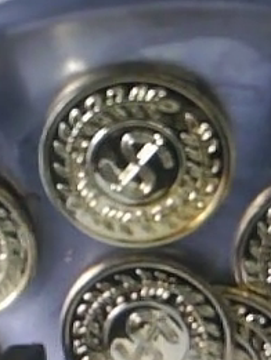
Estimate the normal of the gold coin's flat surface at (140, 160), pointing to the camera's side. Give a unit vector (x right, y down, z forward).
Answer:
[-0.03, 0.38, -0.93]
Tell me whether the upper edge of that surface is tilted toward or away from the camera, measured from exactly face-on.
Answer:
Toward.
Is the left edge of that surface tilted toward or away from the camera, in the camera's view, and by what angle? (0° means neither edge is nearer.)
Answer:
Away by 2°.
